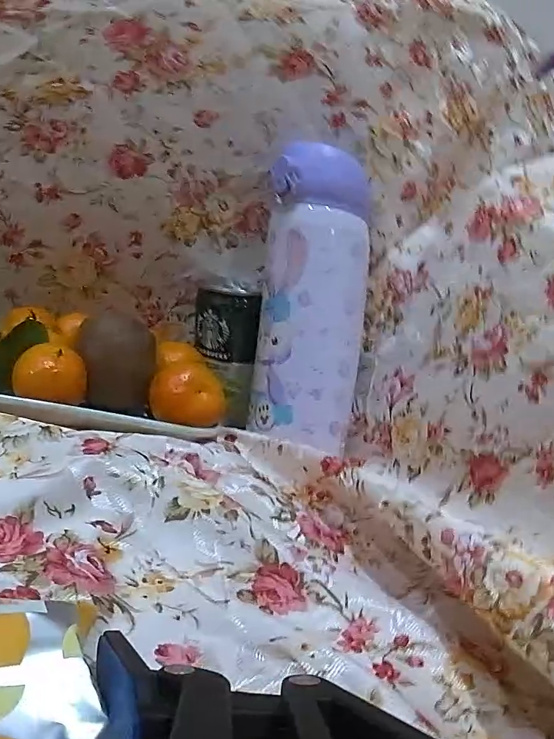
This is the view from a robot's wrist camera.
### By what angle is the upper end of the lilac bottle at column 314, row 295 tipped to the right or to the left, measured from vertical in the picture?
3 deg right

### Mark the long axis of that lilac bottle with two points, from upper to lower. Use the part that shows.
column 316, row 142 and column 298, row 450

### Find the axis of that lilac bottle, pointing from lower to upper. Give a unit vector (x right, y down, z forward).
[0.12, -0.99, -0.02]

